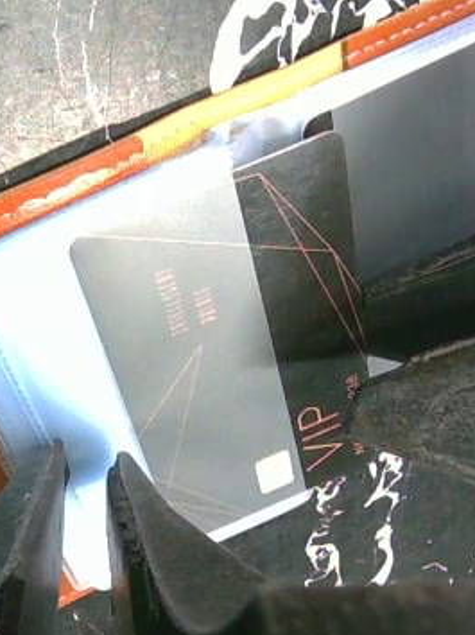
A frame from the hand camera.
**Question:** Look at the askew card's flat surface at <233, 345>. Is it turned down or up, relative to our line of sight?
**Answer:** Down.

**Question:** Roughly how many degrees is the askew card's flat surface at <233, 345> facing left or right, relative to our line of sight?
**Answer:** 30° right.

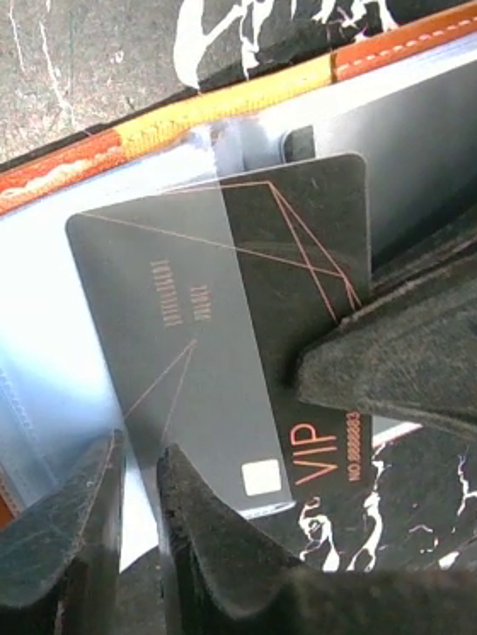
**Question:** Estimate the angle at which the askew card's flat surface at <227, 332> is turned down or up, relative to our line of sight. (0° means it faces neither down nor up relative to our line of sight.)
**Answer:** 29° down.

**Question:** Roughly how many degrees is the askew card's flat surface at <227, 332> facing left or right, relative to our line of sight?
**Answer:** 20° right.

